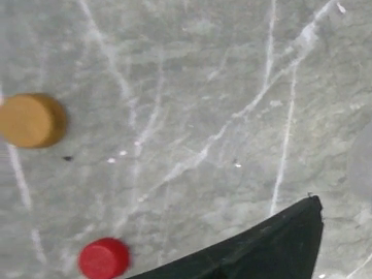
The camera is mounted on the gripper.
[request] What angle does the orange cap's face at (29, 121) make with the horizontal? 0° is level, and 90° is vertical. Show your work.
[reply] Normal (right, down, forward): [-0.51, 0.12, -0.85]
Up: [-0.48, 0.10, -0.87]
Result: 3 deg
